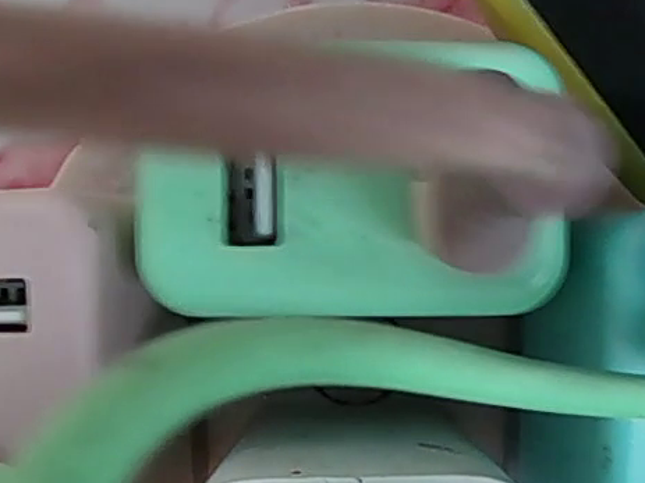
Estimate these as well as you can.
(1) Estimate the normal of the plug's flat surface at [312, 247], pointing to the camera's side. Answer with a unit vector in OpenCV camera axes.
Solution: (0.04, 0.07, -1.00)
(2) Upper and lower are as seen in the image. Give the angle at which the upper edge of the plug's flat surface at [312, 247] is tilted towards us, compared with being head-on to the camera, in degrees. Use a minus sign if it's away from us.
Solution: 4
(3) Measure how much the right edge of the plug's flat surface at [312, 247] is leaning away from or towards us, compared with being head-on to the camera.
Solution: 2° away
